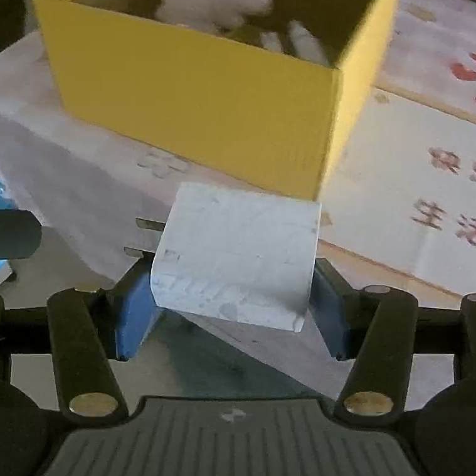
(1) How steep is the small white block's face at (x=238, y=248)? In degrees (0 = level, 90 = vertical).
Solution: 4°
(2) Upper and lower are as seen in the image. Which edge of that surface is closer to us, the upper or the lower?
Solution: lower
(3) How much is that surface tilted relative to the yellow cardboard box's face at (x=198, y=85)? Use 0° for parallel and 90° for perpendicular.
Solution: 86°
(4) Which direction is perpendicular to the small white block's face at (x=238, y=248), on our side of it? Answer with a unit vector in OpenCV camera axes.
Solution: x=-0.02, y=-0.51, z=-0.86
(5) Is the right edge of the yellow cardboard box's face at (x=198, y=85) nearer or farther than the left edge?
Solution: nearer
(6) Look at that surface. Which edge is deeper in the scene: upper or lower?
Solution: lower
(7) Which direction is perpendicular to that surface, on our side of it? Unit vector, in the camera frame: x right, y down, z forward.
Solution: x=-0.44, y=0.74, z=-0.51
